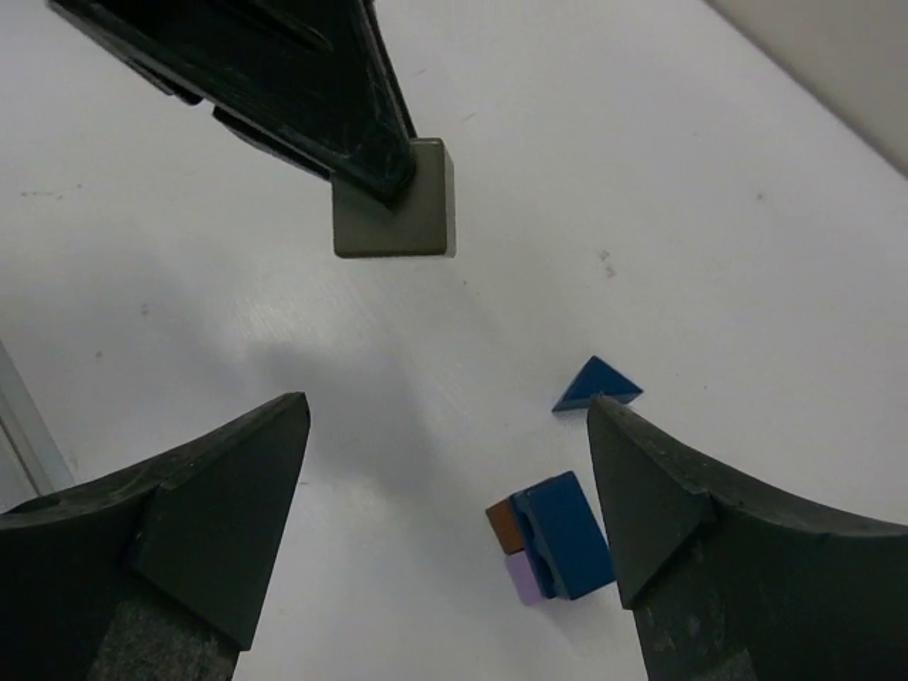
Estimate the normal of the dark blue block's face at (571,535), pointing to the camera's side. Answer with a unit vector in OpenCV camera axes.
(0.03, -0.36, -0.93)
